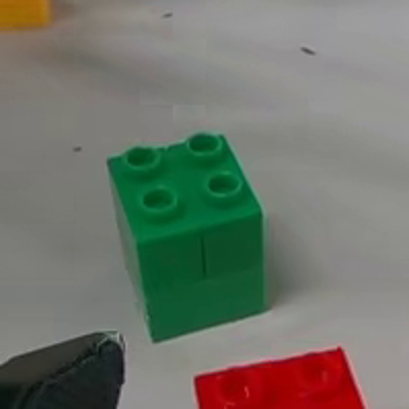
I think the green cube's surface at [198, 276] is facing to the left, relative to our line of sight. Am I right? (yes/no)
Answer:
no
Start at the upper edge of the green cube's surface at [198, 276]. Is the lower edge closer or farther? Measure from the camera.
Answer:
farther
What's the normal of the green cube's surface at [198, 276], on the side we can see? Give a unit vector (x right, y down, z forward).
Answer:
[0.27, 0.62, -0.74]
